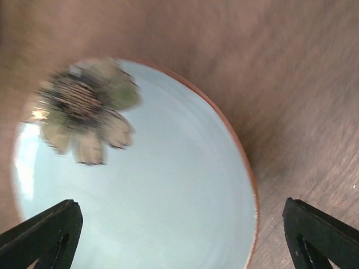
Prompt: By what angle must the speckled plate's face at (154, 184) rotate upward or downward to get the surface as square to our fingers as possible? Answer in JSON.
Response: {"turn": "down", "degrees": 16}

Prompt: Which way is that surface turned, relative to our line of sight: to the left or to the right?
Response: Left.

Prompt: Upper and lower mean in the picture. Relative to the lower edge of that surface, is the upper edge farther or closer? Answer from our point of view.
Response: Closer.

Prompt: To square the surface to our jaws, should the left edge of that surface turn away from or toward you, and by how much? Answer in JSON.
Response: {"turn": "toward", "degrees": 20}

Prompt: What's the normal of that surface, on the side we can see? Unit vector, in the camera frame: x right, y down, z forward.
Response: (-0.36, 0.15, -0.92)

